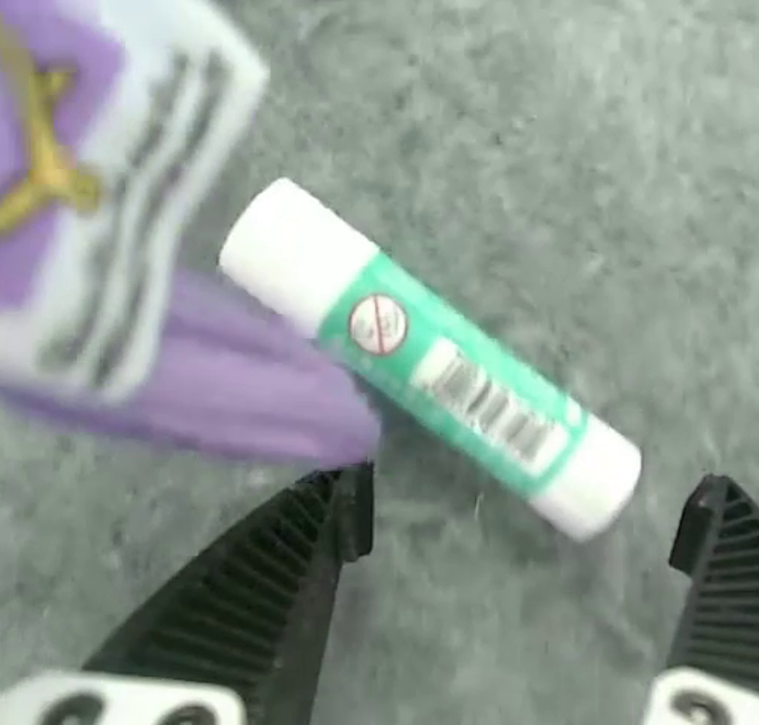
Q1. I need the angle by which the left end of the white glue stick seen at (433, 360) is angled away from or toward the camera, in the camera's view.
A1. toward by 4°

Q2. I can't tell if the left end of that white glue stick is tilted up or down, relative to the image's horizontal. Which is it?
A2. up

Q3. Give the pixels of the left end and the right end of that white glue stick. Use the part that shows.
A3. (241, 215) and (624, 505)

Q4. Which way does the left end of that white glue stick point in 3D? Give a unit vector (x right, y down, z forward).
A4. [-0.80, -0.60, 0.00]

